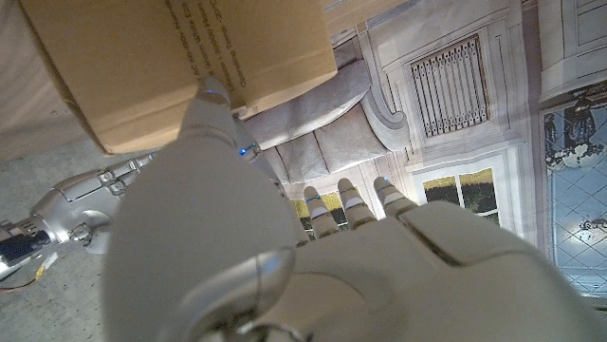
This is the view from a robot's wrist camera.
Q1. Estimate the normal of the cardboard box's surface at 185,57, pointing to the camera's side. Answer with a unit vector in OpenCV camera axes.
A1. [0.25, 0.25, -0.94]

